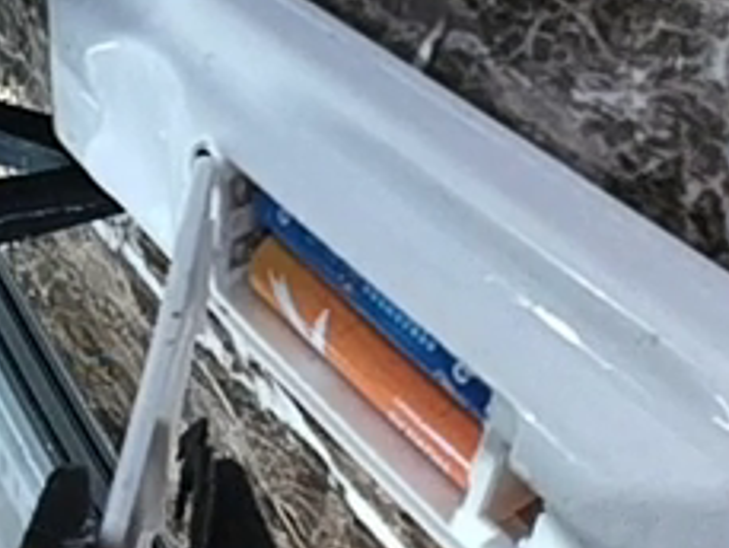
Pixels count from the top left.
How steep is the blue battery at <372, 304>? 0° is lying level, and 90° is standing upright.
1 deg

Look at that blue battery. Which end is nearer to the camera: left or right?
right

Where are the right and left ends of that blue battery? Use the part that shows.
<491, 408> and <253, 199>

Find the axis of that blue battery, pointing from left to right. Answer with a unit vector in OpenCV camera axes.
[0.66, 0.57, -0.49]

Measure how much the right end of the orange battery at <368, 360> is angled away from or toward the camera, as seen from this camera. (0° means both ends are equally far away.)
28 deg toward

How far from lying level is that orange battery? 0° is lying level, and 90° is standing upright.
1 deg

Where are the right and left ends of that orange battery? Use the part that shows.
<485, 466> and <252, 253>

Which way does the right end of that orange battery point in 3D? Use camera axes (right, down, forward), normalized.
[0.65, 0.56, -0.52]

